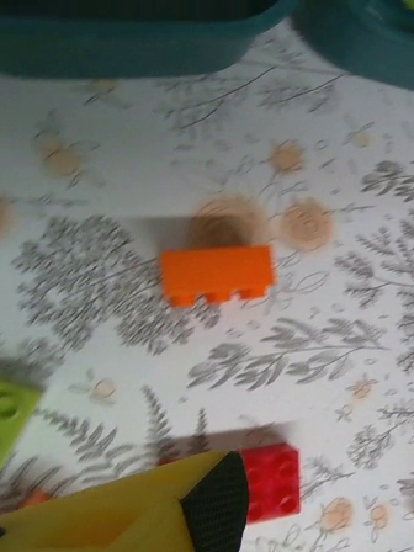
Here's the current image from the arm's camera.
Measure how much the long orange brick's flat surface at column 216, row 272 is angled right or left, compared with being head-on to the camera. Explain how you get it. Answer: Normal (right, down, forward): [0.12, -0.10, -0.99]
Result: 8 deg right.
